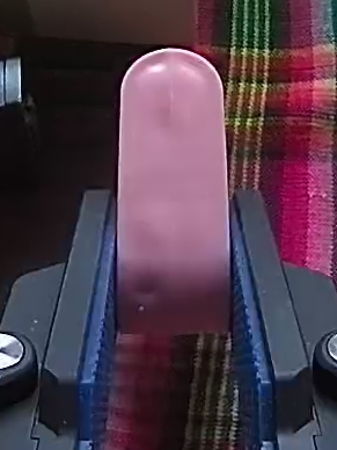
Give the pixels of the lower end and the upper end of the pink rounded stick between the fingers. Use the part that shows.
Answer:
(173, 334) and (174, 49)
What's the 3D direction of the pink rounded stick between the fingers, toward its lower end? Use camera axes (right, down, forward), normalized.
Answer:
(-0.01, 0.98, -0.19)
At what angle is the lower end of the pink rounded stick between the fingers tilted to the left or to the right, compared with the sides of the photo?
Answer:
0 degrees
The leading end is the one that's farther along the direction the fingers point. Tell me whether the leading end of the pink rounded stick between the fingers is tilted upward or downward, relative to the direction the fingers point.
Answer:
upward
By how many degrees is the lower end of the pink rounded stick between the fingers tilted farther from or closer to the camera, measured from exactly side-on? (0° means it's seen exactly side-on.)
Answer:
closer to the camera by 14 degrees
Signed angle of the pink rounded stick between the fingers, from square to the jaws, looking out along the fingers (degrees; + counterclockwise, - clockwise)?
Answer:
-1
